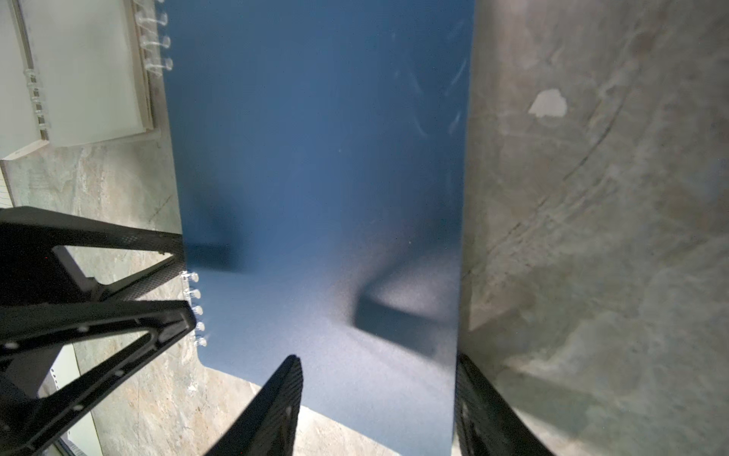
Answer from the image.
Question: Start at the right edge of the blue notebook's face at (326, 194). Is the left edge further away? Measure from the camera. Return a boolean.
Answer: true

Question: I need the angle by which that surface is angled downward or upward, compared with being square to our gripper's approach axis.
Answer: 12° up

